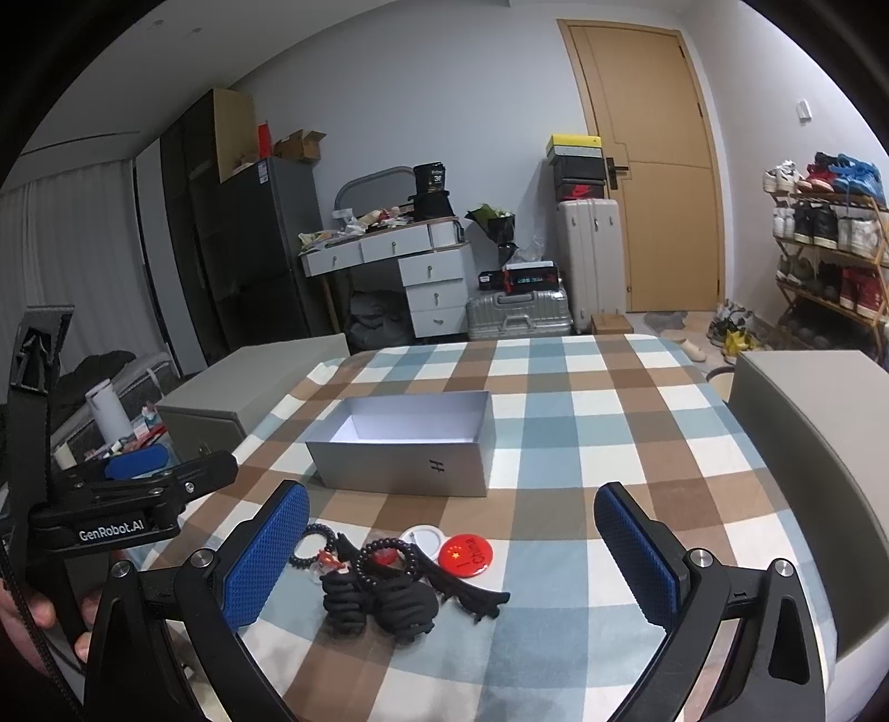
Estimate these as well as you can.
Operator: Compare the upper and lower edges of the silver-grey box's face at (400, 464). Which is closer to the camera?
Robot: upper
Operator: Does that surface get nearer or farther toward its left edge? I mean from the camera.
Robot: farther
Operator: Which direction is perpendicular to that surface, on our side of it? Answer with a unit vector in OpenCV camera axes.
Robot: [-0.22, 0.39, -0.90]
